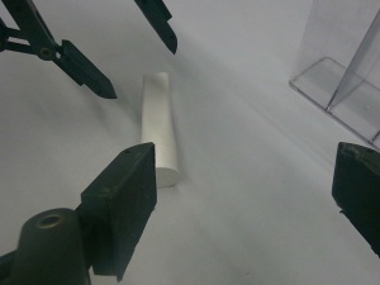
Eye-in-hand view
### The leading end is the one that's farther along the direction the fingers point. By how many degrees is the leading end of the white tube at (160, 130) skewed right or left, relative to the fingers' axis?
left by 17 degrees

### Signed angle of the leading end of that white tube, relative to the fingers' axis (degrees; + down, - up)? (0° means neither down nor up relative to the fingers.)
-36

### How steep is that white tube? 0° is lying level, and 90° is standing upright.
3 degrees

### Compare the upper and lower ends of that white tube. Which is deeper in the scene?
upper

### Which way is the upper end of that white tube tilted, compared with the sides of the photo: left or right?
left

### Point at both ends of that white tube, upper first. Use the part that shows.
(151, 73) and (168, 186)

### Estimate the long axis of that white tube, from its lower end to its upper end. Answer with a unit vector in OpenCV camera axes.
(-0.18, -0.79, 0.59)

